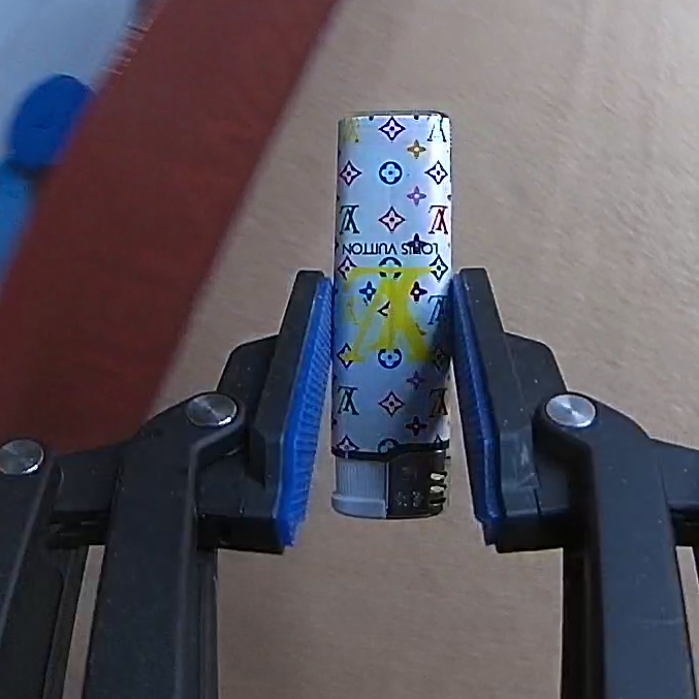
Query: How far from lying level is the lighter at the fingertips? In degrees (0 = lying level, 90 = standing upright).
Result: 8°
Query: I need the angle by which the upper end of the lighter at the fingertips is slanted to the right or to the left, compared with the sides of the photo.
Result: 0°
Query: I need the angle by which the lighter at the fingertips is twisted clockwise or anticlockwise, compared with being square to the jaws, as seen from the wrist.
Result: 0°
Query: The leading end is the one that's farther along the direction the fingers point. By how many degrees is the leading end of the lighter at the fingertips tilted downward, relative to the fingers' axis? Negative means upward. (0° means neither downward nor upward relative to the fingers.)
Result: -56
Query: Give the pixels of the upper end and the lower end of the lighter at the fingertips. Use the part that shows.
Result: x=392, y=111 and x=391, y=518
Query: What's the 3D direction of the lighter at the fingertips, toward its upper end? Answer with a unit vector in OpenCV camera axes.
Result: x=0.01, y=-1.00, z=-0.02
